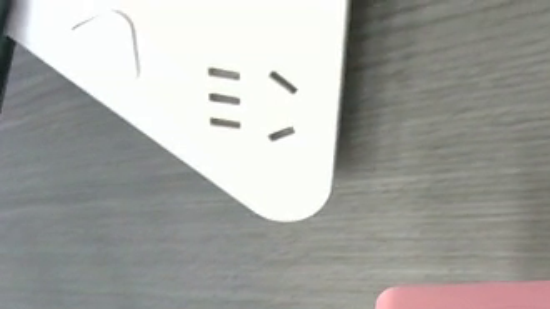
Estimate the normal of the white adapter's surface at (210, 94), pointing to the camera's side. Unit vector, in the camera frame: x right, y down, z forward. [-0.02, 0.38, -0.92]
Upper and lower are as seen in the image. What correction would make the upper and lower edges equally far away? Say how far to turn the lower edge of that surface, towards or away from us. turn it 19° towards us
